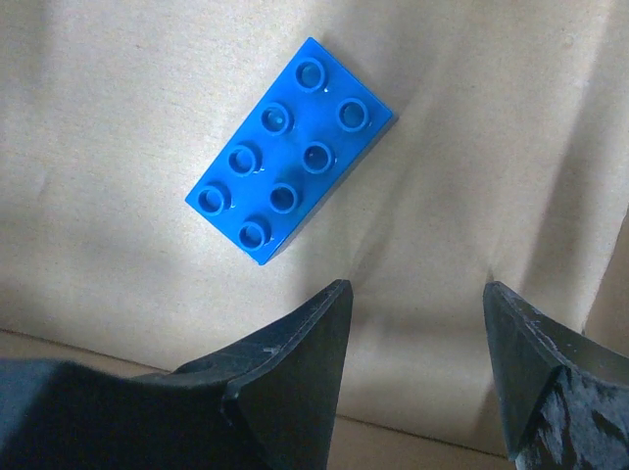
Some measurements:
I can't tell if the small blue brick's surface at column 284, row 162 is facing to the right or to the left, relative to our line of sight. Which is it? to the left
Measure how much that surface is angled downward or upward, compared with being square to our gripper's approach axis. upward by 36 deg
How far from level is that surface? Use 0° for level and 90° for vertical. 6 deg
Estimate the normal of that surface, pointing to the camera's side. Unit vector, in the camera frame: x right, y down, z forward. x=-0.20, y=0.23, z=-0.95
